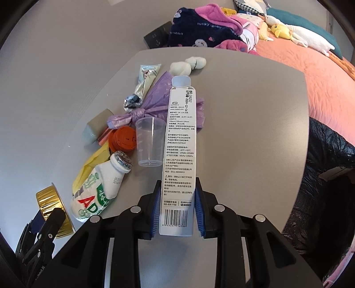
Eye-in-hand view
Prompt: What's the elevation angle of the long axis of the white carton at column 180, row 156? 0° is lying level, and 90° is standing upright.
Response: 3 deg

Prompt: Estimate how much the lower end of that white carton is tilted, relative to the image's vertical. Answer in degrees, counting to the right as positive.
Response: -3

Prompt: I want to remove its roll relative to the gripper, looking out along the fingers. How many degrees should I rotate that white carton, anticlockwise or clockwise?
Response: turn it 3 deg anticlockwise

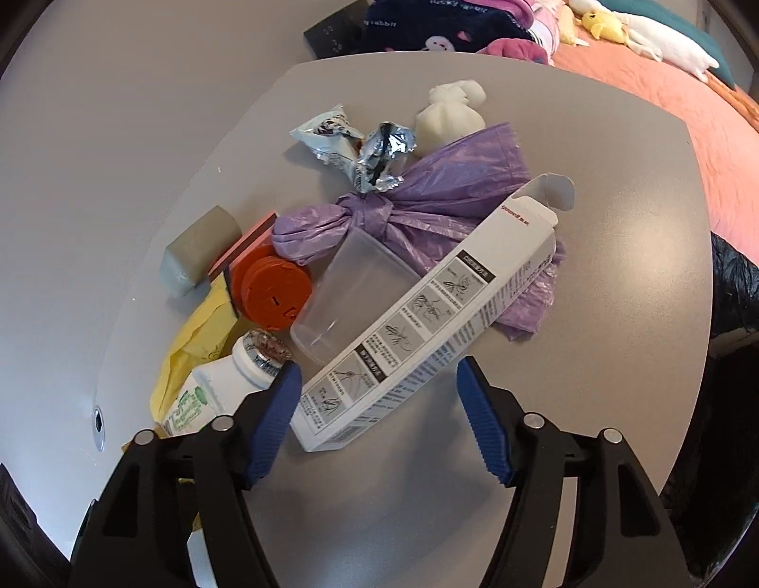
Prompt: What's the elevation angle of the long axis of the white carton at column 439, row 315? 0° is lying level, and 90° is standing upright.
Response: 2 deg

